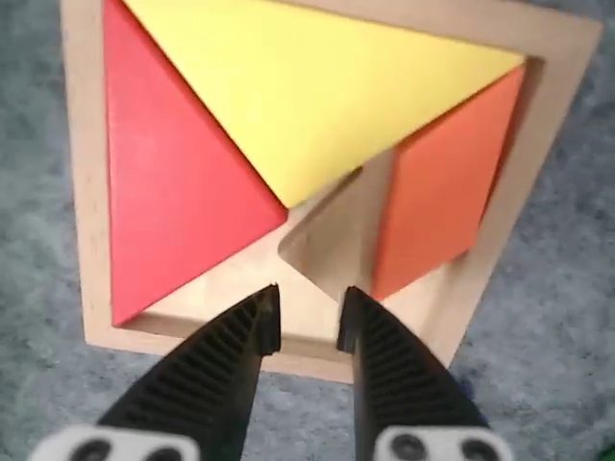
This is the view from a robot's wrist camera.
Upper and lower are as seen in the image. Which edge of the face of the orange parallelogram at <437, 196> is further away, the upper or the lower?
the lower edge
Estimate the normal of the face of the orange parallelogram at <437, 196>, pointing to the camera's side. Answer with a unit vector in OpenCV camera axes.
[-0.02, 0.47, -0.88]
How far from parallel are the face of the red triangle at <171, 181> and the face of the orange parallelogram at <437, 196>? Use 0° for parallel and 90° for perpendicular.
2°
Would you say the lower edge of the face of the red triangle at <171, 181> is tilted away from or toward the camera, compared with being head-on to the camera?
away from the camera
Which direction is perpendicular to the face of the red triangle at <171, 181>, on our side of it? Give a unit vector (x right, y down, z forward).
[-0.05, 0.47, -0.88]
